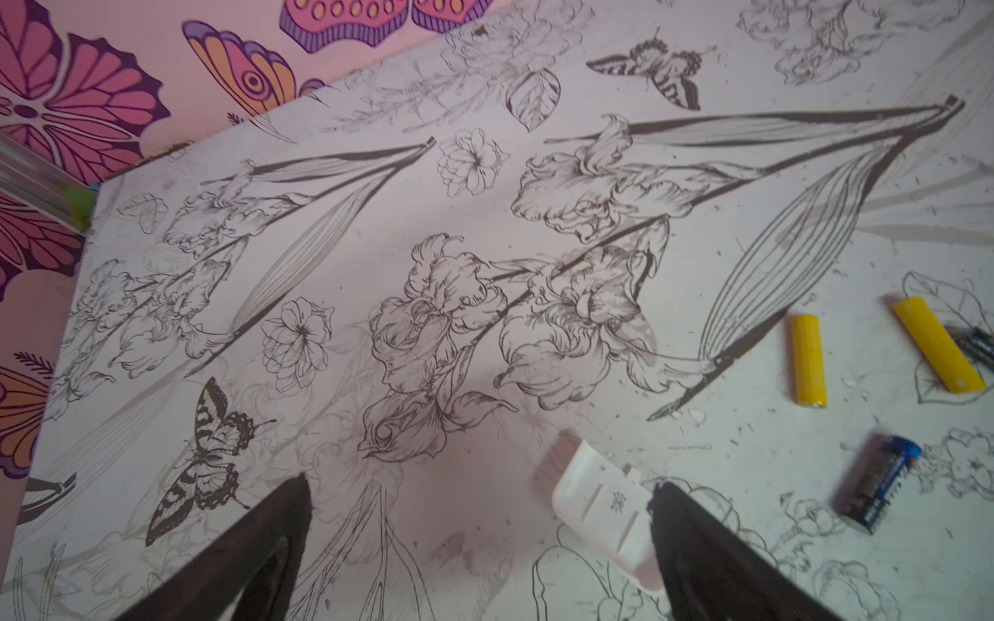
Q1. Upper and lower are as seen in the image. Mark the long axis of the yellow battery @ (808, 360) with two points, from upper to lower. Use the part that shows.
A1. (804, 314) and (812, 407)

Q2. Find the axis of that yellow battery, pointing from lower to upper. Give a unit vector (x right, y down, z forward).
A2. [0.22, -0.92, 0.34]

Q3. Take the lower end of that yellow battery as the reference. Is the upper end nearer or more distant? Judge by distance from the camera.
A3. more distant

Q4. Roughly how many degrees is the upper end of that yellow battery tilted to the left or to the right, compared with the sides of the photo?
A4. left by 5 degrees

